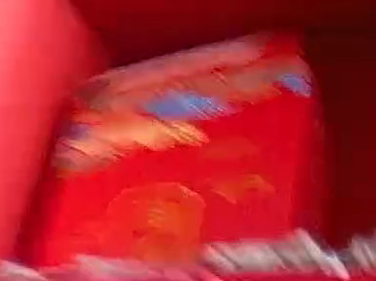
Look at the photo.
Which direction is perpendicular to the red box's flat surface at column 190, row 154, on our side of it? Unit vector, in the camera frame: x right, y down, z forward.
[-0.35, -0.67, -0.66]

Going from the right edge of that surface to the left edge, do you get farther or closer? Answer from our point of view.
farther

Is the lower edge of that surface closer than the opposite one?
yes

